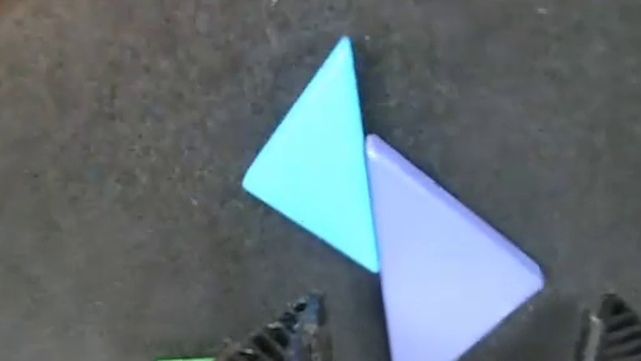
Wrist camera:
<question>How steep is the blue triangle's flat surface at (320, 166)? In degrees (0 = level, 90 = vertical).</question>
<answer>2 degrees</answer>
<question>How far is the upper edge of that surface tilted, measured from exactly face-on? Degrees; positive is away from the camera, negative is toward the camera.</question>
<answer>-20</answer>
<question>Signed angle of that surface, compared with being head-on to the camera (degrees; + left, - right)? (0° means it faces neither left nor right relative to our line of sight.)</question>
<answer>6</answer>
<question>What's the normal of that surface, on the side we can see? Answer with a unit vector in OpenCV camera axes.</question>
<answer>[-0.10, 0.37, -0.92]</answer>
